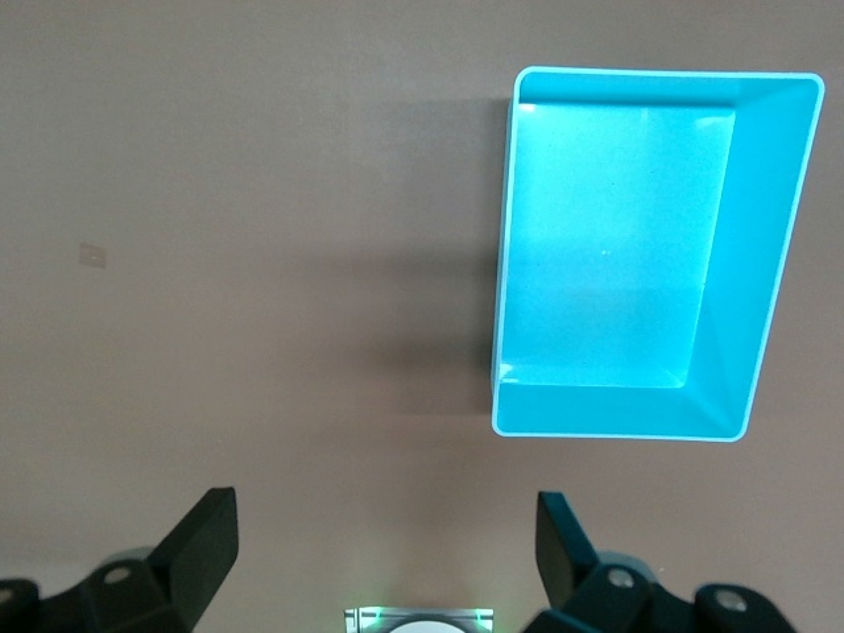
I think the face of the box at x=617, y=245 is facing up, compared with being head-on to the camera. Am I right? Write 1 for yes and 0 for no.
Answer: 0
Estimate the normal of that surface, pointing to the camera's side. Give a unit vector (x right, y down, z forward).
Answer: x=-0.02, y=0.27, z=-0.96
